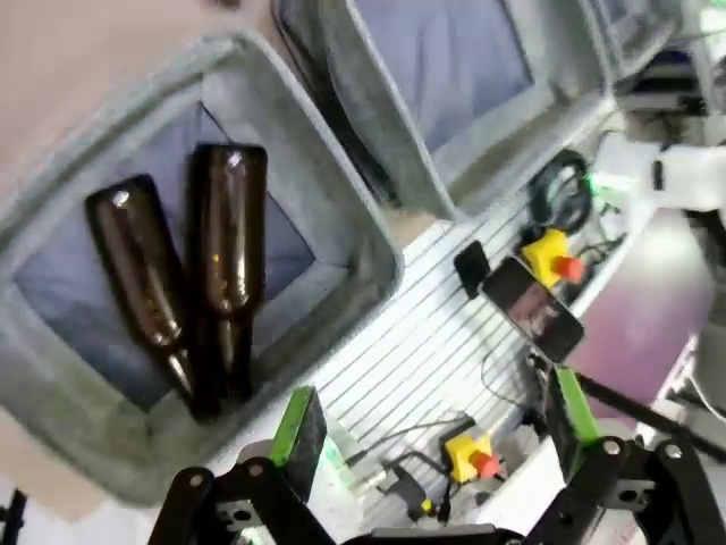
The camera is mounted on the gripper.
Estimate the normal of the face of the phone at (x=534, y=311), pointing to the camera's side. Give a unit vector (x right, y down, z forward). (-0.01, -0.32, -0.95)
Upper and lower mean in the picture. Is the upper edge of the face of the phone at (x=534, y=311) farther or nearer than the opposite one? farther
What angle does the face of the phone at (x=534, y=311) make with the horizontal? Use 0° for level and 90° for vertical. 38°
